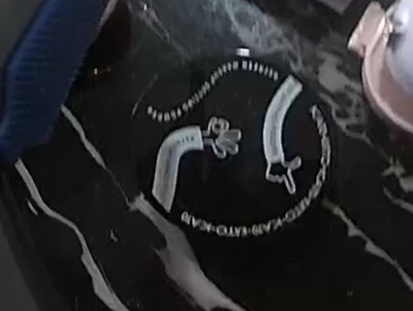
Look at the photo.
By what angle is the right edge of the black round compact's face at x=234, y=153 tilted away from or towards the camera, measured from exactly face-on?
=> Towards by 4 deg.
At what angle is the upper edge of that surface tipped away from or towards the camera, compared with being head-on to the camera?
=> Away by 3 deg.
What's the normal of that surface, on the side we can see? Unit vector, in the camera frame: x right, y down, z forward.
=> (-0.11, -0.05, -0.99)
